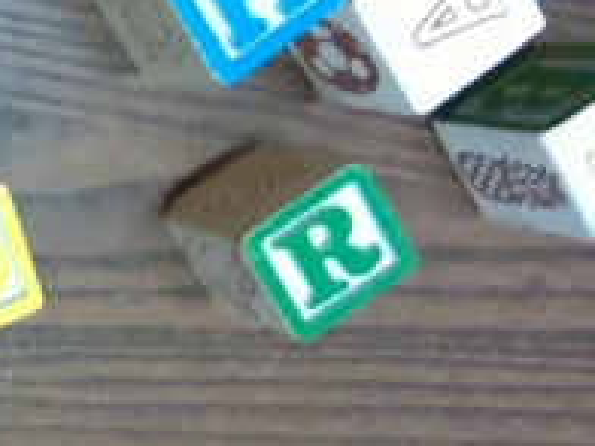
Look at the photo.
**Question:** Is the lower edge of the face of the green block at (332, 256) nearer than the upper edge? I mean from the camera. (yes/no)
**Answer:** No.

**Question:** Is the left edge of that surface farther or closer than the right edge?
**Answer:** Closer.

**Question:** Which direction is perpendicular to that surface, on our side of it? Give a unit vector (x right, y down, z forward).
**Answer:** (0.58, 0.22, -0.79)

